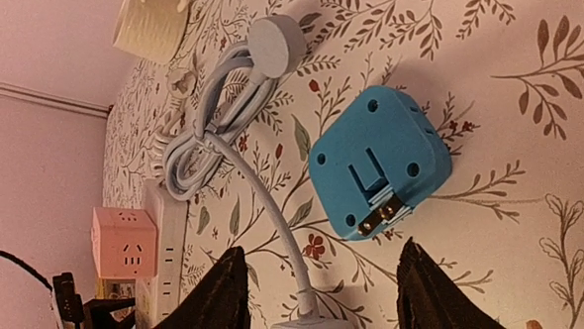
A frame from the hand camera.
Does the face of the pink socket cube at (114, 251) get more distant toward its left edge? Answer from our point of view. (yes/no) No
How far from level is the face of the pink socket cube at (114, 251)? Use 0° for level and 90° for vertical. 90°
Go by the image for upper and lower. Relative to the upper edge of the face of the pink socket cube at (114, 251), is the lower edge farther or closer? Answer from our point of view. Farther
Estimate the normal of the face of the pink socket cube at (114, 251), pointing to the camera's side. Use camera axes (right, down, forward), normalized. [0.62, 0.19, -0.76]
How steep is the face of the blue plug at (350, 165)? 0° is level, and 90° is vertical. 6°
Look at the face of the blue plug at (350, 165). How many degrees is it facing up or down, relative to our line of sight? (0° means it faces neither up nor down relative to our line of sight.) Up by 7°
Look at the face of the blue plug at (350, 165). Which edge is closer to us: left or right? The right edge
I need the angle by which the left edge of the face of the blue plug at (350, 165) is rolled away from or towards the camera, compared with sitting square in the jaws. Away from the camera by 40°
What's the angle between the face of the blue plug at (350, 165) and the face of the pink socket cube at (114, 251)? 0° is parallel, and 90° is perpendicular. 86°
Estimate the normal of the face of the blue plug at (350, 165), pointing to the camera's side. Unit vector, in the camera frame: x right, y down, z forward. [-0.71, -0.11, -0.70]
